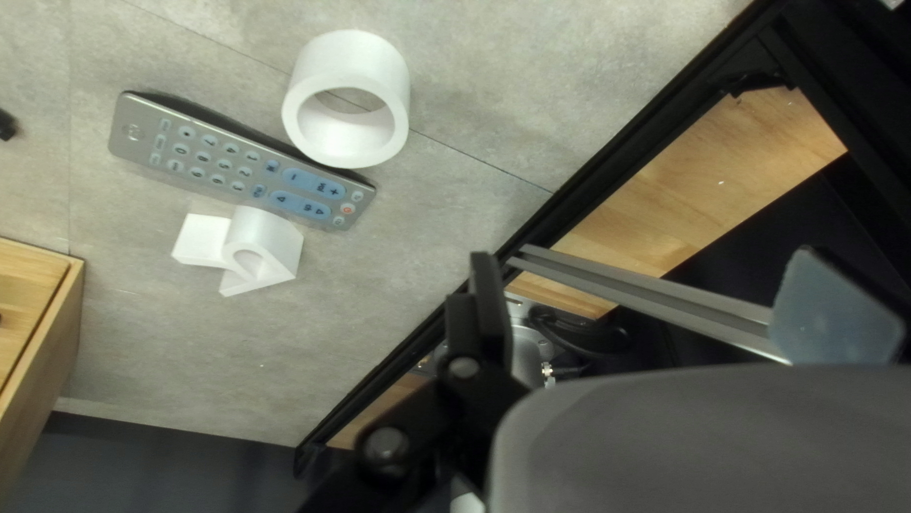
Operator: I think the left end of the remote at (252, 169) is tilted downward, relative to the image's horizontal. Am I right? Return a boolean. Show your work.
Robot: Ends: left (112, 115); right (368, 213)
Result: false
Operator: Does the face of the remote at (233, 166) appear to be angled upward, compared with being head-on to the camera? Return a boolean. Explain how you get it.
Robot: Normal (right, down, forward): [0.11, 0.78, -0.62]
Result: false
